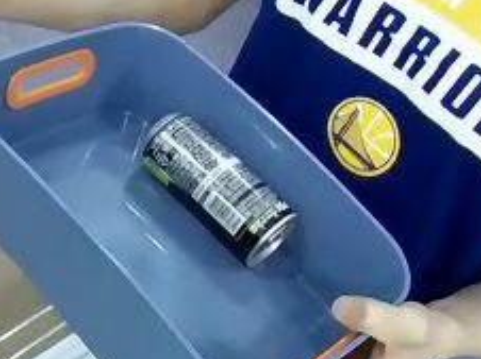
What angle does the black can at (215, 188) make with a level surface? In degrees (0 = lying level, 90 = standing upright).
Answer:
2°
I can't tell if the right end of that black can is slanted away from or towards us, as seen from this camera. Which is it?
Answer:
Towards
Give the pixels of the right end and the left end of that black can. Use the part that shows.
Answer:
(277, 249) and (151, 129)
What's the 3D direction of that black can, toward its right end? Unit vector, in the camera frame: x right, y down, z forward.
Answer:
x=0.70, y=0.66, z=-0.29
